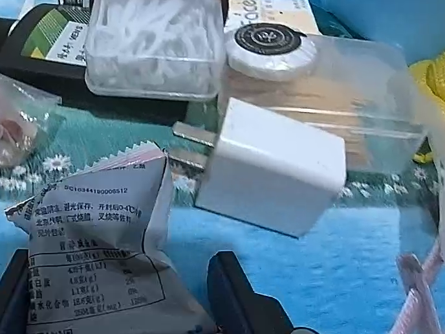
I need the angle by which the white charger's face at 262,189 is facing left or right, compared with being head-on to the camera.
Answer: left by 9 deg
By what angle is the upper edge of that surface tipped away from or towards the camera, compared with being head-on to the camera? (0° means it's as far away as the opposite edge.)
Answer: towards by 51 deg
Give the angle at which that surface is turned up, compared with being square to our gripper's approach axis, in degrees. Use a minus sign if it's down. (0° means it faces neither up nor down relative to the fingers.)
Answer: -35
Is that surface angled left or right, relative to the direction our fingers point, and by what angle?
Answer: left by 23 deg
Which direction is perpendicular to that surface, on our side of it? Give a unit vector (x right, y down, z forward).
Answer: (-0.16, 0.74, -0.66)
